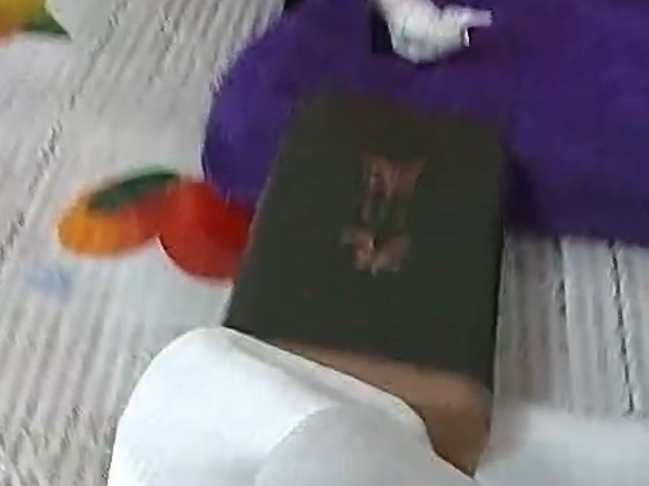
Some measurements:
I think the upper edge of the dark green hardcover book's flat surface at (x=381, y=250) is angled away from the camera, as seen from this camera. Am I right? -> yes
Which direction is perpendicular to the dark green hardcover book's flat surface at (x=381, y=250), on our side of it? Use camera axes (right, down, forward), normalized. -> [0.07, -0.66, -0.75]
